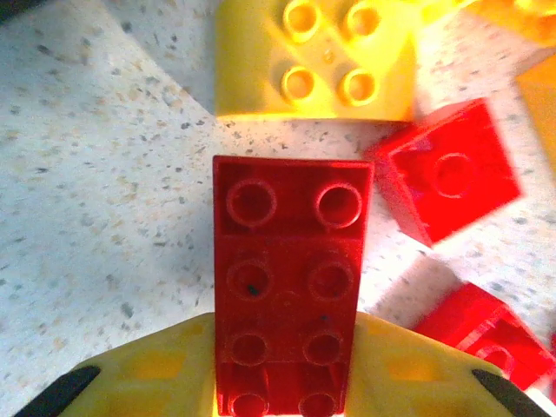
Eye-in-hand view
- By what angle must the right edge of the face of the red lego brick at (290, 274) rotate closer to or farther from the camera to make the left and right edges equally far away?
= Turn it 6 deg closer to the camera
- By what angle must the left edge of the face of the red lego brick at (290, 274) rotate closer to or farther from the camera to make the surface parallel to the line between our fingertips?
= Turn it 5 deg farther from the camera
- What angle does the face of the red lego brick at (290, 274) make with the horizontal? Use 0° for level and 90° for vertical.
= 5 deg
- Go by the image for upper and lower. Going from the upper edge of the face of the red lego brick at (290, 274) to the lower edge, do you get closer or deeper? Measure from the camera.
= Deeper
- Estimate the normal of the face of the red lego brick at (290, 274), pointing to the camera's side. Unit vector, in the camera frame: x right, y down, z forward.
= x=0.06, y=0.26, z=-0.96
